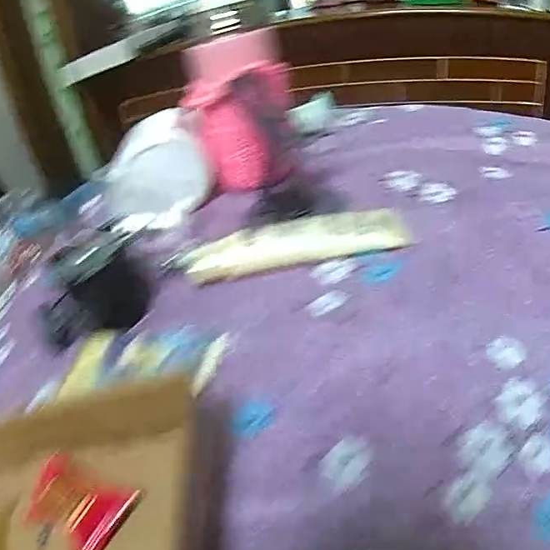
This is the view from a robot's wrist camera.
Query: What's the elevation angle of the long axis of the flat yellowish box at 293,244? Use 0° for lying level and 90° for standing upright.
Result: 3°
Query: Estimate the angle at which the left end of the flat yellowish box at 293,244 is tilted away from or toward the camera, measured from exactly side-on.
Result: 3° toward
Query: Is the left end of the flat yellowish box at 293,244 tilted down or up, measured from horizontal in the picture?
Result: Down
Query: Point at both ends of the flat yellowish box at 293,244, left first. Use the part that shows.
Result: 178,272 and 410,225
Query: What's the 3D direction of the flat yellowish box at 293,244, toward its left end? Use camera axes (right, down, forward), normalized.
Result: (-0.98, 0.20, -0.01)
